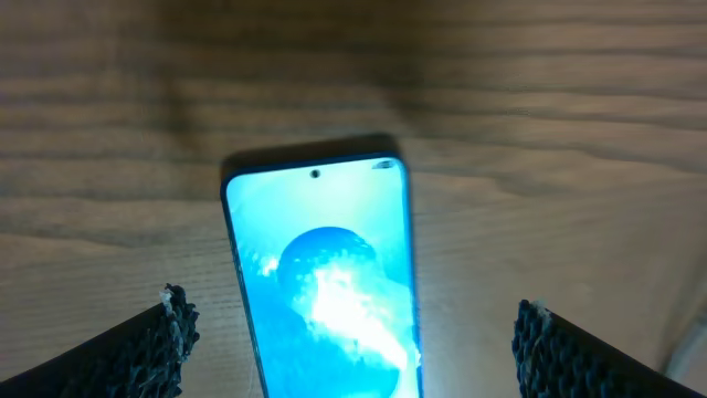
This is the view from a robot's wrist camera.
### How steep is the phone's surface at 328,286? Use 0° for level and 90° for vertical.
1°.

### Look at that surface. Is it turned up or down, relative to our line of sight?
Down.

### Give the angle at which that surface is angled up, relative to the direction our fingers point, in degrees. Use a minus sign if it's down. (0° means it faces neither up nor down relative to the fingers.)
11

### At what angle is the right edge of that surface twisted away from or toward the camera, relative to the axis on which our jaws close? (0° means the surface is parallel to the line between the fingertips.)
Away from the camera by 7°.

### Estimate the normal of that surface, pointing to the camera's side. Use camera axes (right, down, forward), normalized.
[0.11, 0.26, -0.96]

